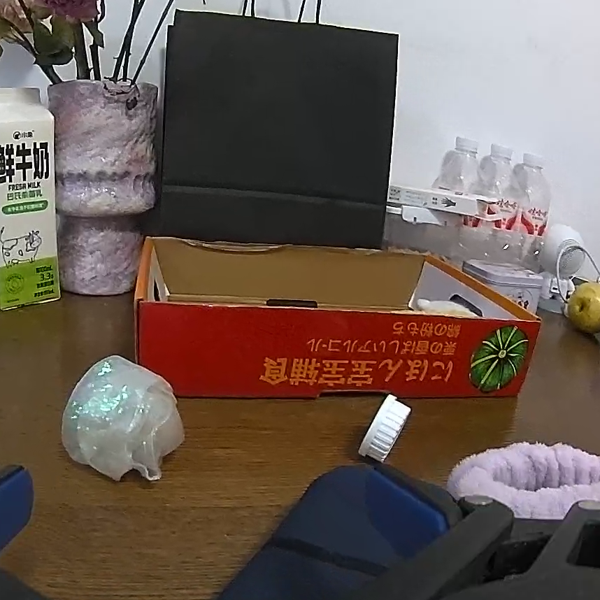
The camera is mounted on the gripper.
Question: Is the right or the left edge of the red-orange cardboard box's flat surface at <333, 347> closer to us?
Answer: the left edge

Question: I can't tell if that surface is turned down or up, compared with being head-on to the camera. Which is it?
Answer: down

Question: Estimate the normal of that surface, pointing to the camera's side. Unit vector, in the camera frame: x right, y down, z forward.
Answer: [0.23, 0.35, -0.91]

